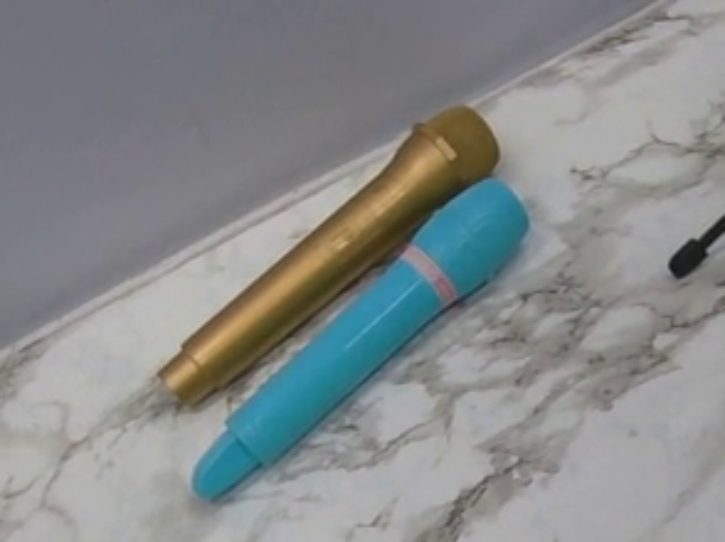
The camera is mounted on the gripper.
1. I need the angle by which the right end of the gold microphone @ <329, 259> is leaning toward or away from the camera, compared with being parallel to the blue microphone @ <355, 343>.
3 degrees toward.
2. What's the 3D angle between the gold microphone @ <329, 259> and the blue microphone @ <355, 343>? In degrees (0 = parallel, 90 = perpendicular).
3 degrees.
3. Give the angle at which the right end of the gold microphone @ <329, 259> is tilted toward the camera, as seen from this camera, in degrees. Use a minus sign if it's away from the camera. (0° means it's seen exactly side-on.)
-5
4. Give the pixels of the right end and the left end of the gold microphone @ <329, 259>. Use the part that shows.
<487, 124> and <174, 394>
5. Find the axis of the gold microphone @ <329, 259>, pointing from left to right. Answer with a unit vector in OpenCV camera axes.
x=0.76, y=-0.64, z=0.10
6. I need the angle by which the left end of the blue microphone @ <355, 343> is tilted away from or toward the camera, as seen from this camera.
6 degrees toward.
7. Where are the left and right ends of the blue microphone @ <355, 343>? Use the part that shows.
<195, 490> and <518, 197>
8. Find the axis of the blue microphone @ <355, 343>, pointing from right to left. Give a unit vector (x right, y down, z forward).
x=-0.74, y=0.65, z=-0.15
